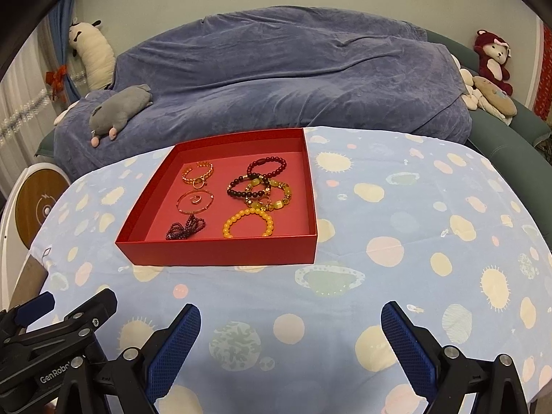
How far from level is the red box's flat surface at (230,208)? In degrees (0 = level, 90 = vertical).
1°
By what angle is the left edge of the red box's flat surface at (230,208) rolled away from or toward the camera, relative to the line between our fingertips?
away from the camera by 3°
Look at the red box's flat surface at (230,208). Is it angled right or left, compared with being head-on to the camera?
left
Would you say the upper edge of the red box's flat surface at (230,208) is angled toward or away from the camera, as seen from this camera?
away from the camera
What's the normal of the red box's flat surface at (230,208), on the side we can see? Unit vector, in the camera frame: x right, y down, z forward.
(-0.09, -0.71, -0.69)
